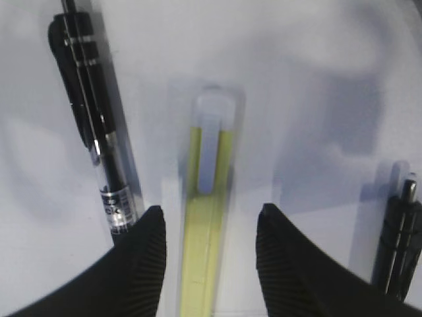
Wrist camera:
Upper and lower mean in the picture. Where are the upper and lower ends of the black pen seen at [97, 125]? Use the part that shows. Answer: [62, 0] and [127, 238]
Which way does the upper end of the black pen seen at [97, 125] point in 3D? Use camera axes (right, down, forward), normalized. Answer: (-0.14, -0.92, -0.37)
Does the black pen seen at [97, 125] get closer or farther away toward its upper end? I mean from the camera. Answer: closer
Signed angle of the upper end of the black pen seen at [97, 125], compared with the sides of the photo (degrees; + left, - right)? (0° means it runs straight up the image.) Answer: 15
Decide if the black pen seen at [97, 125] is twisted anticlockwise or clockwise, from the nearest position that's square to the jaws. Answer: anticlockwise
